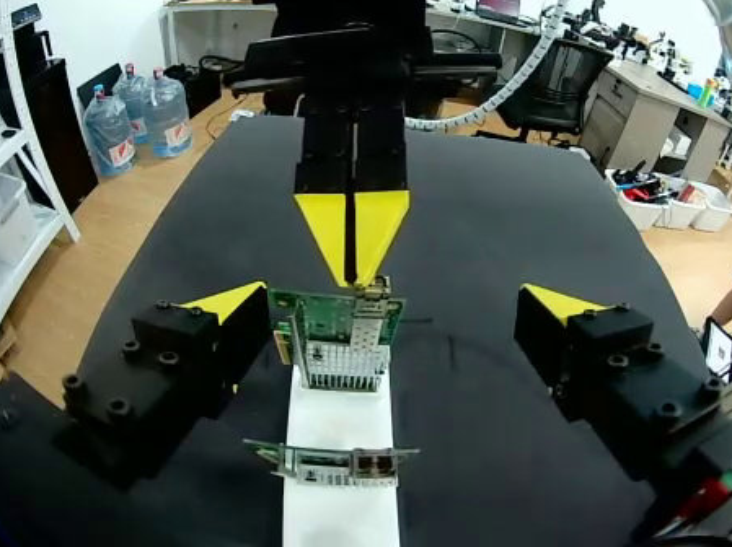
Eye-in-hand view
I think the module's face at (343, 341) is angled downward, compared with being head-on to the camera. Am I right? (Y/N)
Y

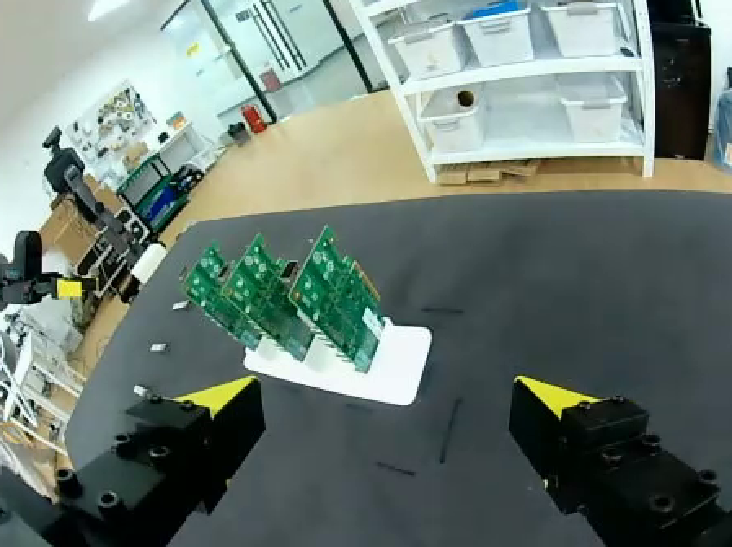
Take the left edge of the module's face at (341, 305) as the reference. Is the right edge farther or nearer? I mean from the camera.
Farther.

